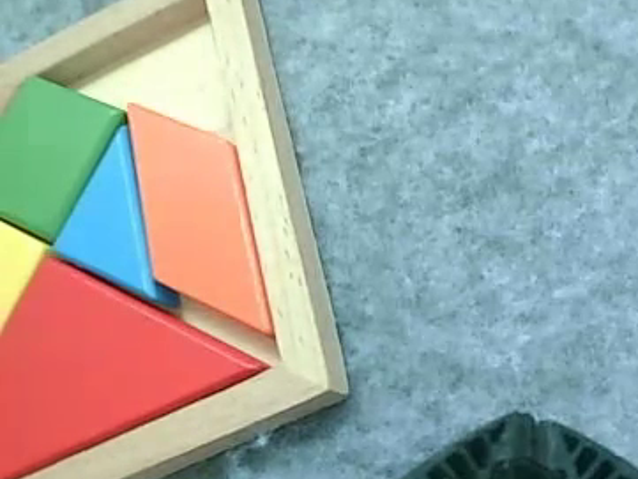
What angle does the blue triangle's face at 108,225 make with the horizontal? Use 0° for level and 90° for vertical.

0 degrees

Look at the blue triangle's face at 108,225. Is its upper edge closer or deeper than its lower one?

deeper

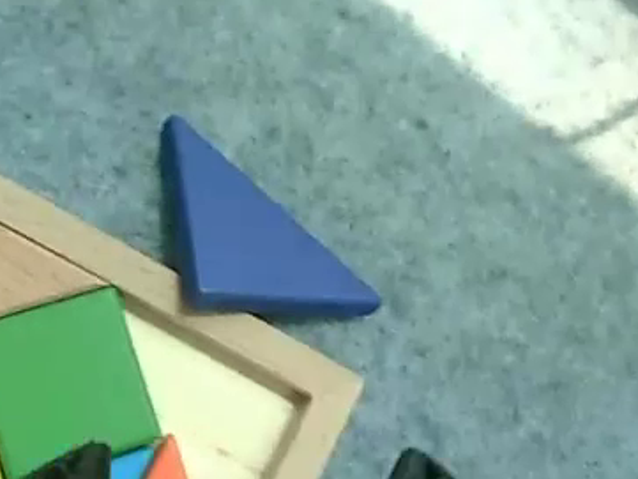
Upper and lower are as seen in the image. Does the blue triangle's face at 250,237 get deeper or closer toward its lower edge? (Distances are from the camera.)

closer

